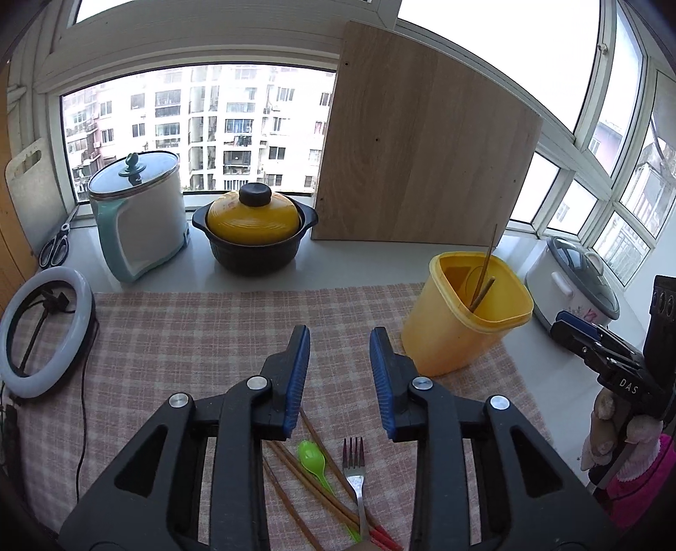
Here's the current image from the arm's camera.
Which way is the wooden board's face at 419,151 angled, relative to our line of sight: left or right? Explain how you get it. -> Normal (right, down, forward): [0.26, 0.61, -0.75]
Result: right
